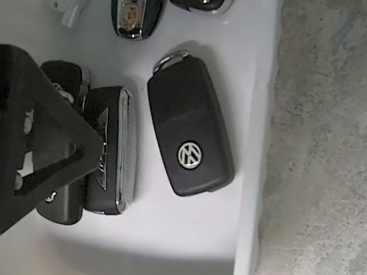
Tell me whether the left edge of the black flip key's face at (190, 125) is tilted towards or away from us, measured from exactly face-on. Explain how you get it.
Normal (right, down, forward): [-0.31, -0.11, -0.94]
Result: away
